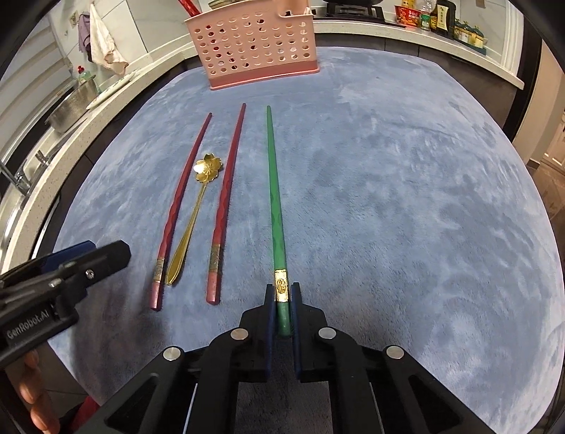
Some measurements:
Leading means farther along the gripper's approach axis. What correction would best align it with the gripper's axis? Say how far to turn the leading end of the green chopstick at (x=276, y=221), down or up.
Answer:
Turn it down by 46 degrees
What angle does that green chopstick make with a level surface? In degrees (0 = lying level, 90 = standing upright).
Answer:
1 degree
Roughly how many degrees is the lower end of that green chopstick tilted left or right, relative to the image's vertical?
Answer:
Right by 4 degrees
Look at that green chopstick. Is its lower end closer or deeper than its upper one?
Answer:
Closer
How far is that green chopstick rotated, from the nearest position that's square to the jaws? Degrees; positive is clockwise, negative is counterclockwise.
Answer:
-7
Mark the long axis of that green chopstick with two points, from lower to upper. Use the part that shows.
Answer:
(x=286, y=337) and (x=268, y=105)
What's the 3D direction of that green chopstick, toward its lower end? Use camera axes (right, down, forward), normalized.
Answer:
[0.08, 0.82, -0.57]
